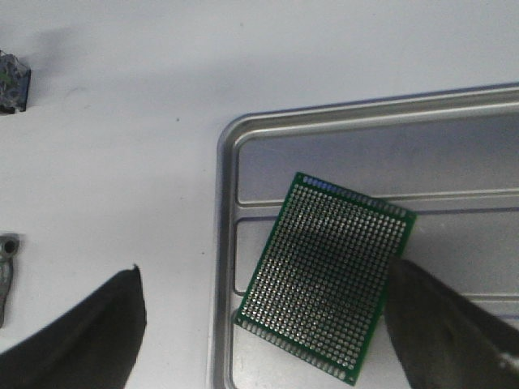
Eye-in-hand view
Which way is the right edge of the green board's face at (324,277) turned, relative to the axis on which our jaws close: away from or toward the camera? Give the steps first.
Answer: Normal (right, down, forward): (-0.25, -0.25, -0.93)
Line between the fingertips: (1.00, -0.02, -0.01)
Result: Toward.
